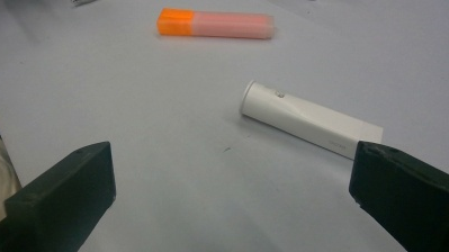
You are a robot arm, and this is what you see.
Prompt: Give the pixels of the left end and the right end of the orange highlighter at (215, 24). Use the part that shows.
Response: (156, 22) and (273, 27)

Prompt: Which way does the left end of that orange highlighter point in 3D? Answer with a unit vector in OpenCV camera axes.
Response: x=-0.99, y=-0.09, z=0.05

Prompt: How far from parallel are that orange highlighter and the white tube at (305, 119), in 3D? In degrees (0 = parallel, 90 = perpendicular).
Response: 21°.

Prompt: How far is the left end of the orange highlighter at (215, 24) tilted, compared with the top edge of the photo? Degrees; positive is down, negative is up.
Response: -2

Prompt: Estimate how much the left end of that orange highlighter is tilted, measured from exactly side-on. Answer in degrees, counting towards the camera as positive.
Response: -7

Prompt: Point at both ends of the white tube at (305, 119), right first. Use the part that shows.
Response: (377, 148) and (243, 95)

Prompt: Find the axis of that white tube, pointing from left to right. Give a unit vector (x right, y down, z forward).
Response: x=0.90, y=0.39, z=-0.21

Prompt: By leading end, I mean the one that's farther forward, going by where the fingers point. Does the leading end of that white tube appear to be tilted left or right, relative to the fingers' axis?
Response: Left.

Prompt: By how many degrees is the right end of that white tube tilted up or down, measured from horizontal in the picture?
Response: 22° down.

